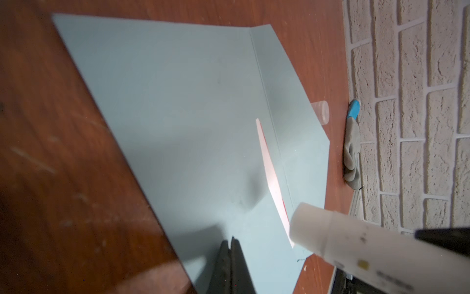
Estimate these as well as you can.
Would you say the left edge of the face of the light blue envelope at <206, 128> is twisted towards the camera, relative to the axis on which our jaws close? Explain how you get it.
Normal (right, down, forward): x=0.73, y=-0.05, z=-0.68
Line between the fingertips: x=1.00, y=0.00, z=0.04
Result: Yes.

